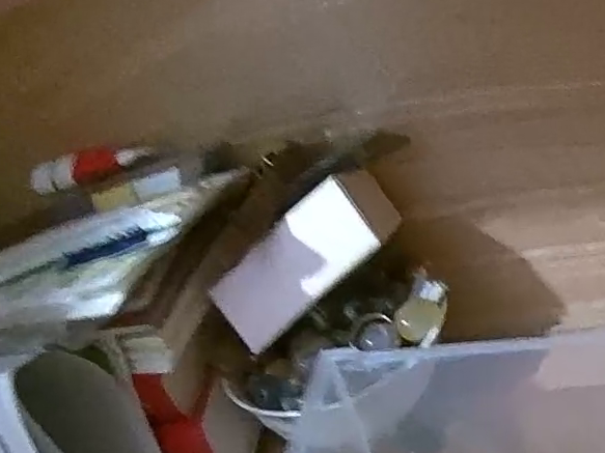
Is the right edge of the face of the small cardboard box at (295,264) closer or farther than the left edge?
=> Closer
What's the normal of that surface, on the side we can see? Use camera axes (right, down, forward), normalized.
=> (-0.24, 0.17, -0.96)
